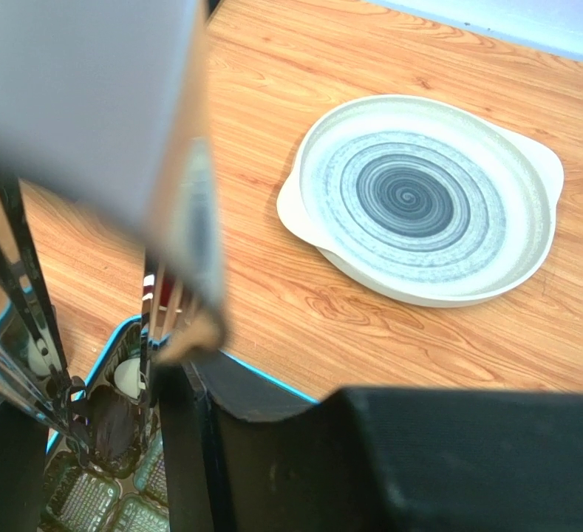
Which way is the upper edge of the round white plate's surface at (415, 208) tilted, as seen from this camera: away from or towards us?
Away from us
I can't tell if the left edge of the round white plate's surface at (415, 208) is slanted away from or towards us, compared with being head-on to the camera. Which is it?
Towards us
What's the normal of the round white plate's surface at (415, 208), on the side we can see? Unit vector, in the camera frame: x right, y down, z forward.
[0.28, -0.41, -0.87]
